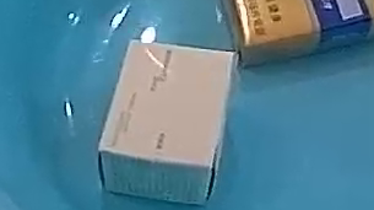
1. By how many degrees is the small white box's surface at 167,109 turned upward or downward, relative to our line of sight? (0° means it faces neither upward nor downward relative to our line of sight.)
upward by 23 deg
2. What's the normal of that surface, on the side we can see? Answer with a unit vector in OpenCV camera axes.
(0.03, -0.39, -0.92)
